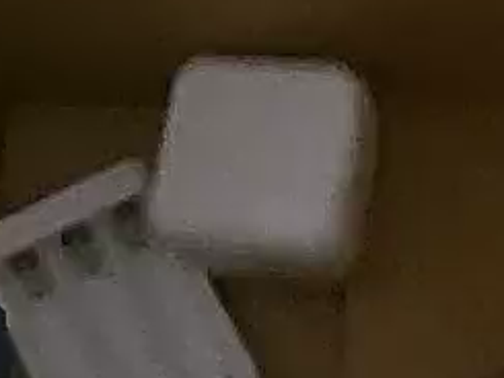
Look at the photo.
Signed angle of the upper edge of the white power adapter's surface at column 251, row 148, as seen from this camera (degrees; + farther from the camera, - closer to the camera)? 20
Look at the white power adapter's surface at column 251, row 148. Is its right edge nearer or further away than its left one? Nearer
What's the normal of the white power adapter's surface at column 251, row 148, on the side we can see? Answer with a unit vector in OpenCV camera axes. (-0.29, -0.30, -0.91)
